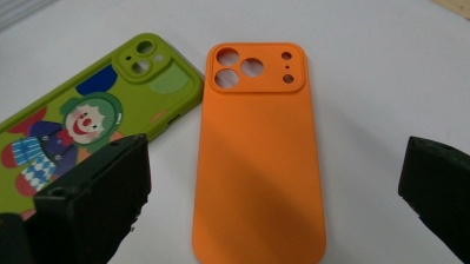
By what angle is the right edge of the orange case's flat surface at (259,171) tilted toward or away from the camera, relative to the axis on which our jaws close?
2 deg toward
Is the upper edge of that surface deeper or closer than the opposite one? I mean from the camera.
deeper
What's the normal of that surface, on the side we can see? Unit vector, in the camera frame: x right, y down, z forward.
x=-0.08, y=-0.36, z=-0.93
